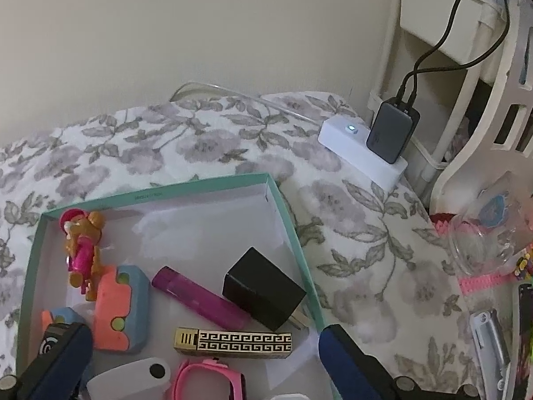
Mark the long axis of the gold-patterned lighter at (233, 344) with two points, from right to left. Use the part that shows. (291, 346) and (174, 340)
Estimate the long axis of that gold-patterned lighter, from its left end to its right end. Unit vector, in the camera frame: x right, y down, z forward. (0.99, 0.04, 0.12)
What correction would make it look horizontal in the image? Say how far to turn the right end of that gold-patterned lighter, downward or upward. turn it 3° up
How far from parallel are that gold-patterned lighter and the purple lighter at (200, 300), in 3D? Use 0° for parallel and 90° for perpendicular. 28°
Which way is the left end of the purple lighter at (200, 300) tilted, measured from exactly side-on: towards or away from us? away
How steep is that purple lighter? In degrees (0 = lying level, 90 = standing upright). 1°
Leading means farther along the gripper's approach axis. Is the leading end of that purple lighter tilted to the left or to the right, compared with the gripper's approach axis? left
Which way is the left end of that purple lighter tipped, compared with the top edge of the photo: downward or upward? up
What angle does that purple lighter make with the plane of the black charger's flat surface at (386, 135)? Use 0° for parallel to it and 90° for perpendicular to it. 14°
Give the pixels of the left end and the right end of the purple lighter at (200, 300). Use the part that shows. (156, 273) and (245, 326)
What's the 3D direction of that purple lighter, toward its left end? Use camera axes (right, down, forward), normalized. (-0.90, -0.40, 0.20)
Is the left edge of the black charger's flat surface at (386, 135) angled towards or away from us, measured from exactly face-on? away
